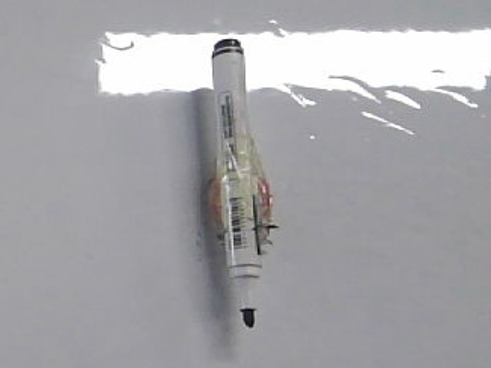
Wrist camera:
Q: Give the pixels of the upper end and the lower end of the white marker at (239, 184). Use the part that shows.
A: (226, 39) and (252, 326)
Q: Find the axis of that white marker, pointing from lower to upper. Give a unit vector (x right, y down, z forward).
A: x=-0.09, y=-0.94, z=0.32
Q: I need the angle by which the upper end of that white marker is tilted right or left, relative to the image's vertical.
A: left by 5°
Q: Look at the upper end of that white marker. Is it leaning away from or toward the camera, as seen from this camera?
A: away
